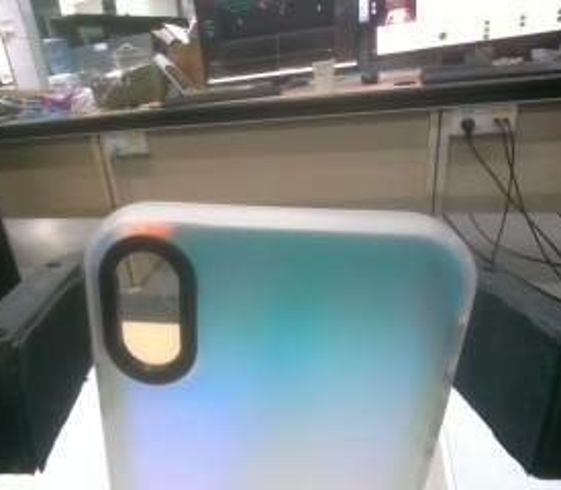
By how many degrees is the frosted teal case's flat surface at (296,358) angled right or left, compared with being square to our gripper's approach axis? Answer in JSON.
{"direction": "left", "degrees": 3}
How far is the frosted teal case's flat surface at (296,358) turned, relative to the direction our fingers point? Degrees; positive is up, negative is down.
-2
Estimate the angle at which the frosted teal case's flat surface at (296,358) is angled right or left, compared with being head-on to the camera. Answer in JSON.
{"direction": "right", "degrees": 6}
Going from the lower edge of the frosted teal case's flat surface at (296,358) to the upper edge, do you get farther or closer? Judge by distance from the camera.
Closer
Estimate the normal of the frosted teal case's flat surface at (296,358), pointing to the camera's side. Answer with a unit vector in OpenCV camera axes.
[0.07, 0.34, -0.94]
